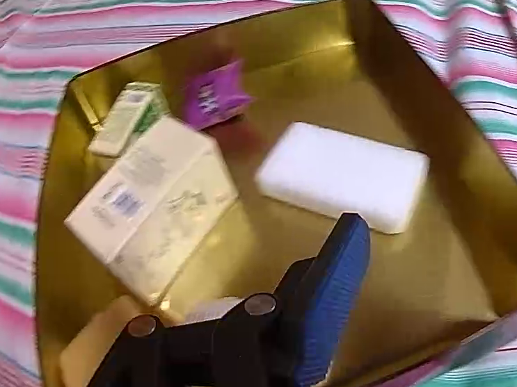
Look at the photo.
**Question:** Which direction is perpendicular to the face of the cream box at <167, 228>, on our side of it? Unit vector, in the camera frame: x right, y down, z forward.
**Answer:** (0.78, 0.33, -0.54)

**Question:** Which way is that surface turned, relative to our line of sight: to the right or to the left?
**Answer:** to the right

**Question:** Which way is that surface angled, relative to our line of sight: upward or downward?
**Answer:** downward

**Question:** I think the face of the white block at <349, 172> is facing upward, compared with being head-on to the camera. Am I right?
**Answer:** yes

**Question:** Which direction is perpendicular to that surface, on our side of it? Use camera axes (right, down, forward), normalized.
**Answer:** (-0.23, -0.56, -0.80)

